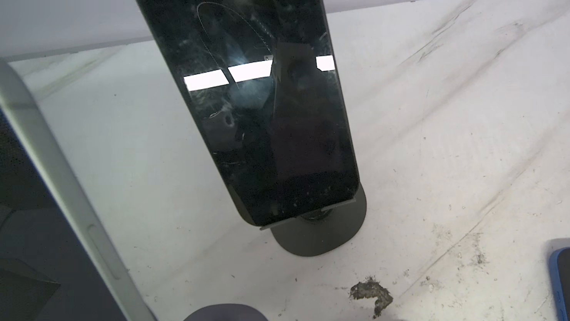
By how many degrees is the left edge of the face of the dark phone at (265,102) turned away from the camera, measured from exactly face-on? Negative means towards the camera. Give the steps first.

Normal (right, down, forward): [-0.05, 0.25, -0.97]
Result: 6

